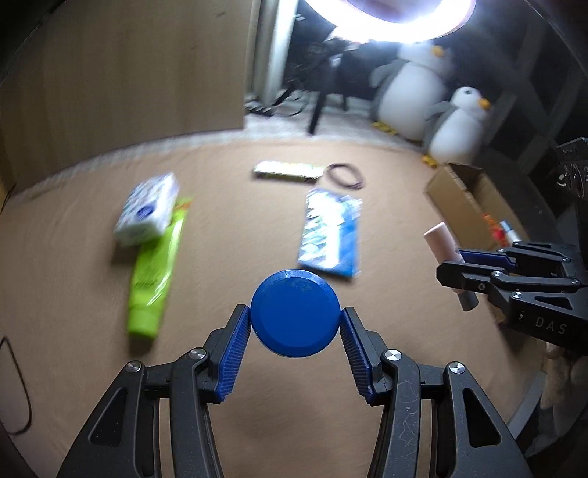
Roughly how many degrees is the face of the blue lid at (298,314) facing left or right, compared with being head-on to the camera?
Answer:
Right by 6 degrees.
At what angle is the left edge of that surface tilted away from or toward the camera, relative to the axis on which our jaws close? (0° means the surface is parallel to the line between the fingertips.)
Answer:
Toward by 4 degrees.
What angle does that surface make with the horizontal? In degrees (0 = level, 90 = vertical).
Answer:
9 degrees.
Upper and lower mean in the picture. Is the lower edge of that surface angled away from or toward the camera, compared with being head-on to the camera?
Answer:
Toward.
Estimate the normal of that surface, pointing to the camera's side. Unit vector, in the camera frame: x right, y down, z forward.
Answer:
(0.08, -0.46, -0.89)
